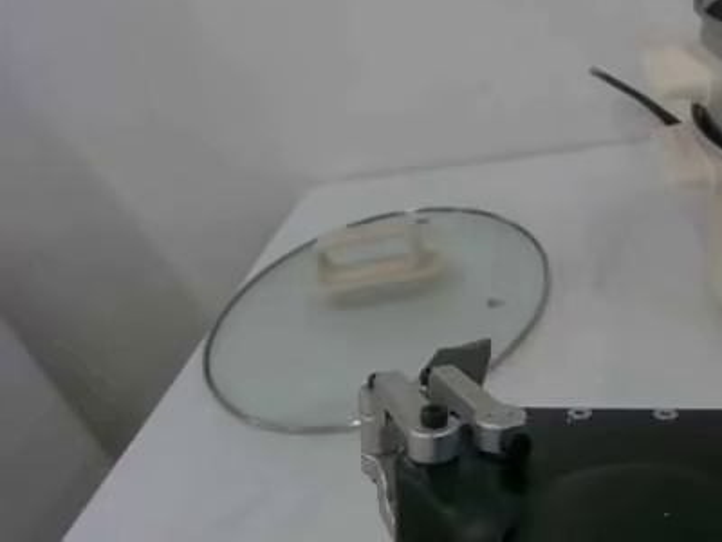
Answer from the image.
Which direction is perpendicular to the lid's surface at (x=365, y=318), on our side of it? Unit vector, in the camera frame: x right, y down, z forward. x=-0.29, y=-0.80, z=-0.53
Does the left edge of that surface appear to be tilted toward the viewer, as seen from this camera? no
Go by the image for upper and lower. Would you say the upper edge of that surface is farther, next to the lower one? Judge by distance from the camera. yes
